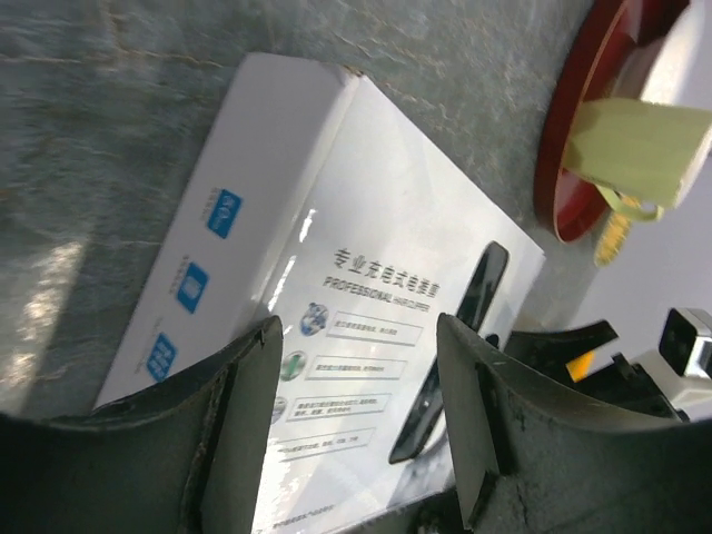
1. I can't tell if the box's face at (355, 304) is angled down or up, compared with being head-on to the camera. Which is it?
down
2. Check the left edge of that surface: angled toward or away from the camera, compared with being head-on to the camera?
toward the camera
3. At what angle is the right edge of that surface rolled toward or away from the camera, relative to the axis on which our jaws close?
away from the camera by 45 deg
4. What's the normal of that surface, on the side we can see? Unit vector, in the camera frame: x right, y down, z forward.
(0.70, 0.38, -0.61)
